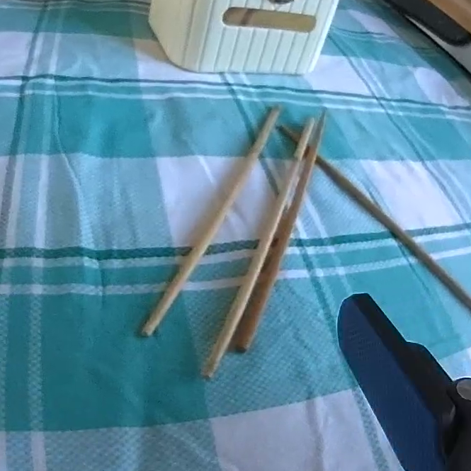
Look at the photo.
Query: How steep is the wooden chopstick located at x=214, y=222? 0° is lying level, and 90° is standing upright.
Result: 1°
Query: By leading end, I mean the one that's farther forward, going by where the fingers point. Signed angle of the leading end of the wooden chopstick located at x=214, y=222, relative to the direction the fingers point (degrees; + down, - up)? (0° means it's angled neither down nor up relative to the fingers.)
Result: -25
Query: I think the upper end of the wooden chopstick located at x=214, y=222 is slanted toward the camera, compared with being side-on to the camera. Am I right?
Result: No
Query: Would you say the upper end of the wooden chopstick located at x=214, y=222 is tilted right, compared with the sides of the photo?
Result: Yes
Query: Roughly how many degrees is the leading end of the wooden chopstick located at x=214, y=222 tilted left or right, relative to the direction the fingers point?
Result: 30° right
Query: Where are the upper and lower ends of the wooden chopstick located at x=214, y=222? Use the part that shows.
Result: x=280, y=106 and x=144, y=336
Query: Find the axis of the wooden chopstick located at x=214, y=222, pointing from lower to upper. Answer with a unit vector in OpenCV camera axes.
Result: [0.35, -0.67, 0.66]
